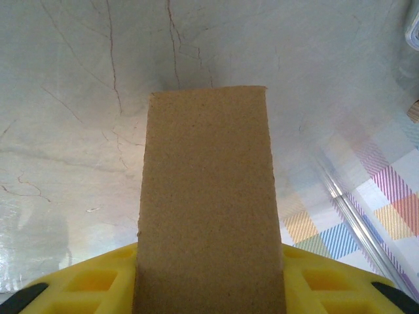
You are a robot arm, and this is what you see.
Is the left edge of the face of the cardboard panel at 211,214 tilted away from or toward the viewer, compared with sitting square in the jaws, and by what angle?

away by 3 deg

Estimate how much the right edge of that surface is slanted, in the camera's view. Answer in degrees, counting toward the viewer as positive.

2

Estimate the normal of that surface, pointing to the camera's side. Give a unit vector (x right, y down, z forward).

[-0.03, -0.29, -0.96]

